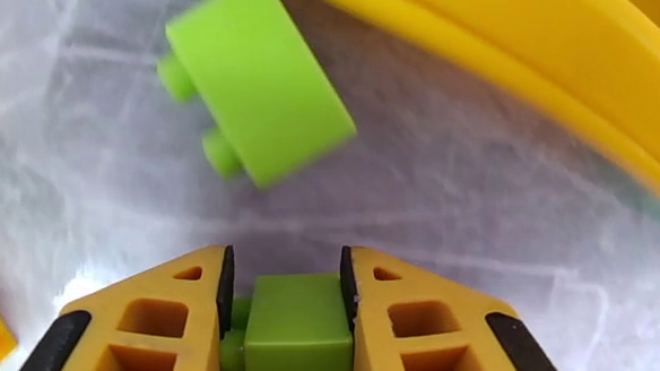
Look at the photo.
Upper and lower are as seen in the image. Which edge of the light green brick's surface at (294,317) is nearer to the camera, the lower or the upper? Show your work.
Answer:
Normal (right, down, forward): x=-0.01, y=-0.95, z=-0.31
Result: lower
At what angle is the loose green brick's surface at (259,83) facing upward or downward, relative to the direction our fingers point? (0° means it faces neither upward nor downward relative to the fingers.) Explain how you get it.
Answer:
Normal (right, down, forward): x=0.05, y=0.29, z=-0.96
Fingers: x=-0.08, y=-0.72, z=0.69
Result: 29 degrees up
